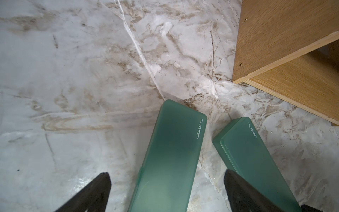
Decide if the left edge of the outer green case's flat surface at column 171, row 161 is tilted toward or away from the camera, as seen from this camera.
toward the camera
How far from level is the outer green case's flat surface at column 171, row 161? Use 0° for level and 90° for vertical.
3 deg
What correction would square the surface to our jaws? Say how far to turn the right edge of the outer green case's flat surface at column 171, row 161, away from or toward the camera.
turn it toward the camera by 16 deg
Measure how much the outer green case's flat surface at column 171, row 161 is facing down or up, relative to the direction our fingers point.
up by 38 deg
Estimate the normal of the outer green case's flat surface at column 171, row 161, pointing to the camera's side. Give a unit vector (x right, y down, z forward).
(0.28, -0.21, -0.94)
